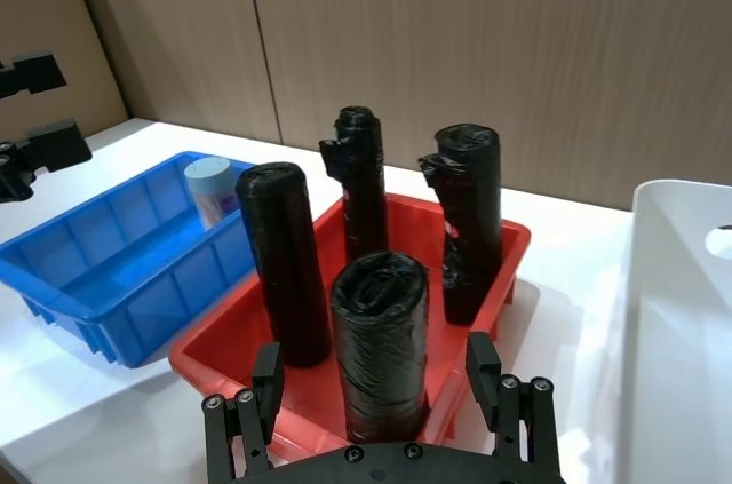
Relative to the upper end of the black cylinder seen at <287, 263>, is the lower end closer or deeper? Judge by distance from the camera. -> Deeper
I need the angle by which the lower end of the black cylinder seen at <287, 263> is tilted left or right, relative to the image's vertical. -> 11° right
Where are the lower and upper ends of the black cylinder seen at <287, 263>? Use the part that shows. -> <308, 366> and <267, 164>
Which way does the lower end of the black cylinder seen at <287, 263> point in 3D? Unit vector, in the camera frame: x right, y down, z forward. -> x=0.08, y=0.83, z=0.56
